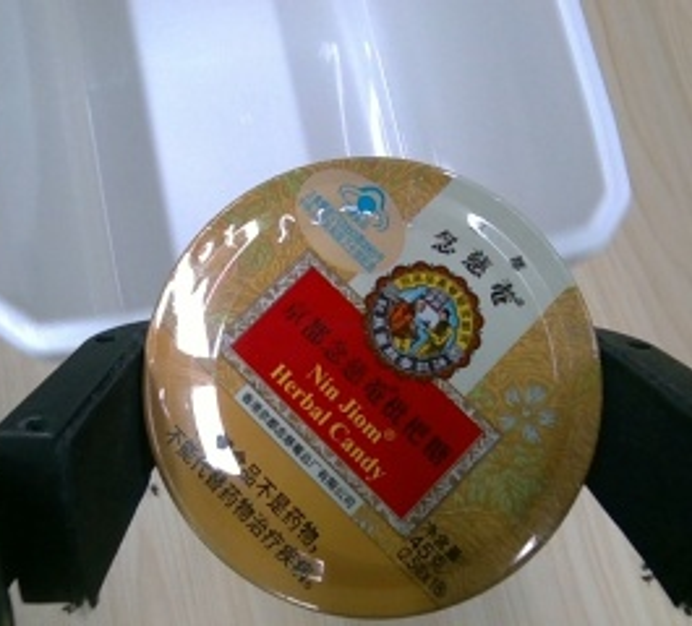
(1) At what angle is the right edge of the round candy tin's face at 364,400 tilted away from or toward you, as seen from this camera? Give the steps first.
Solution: Normal (right, down, forward): [0.07, -0.05, -1.00]
Result: 6 degrees away from me.
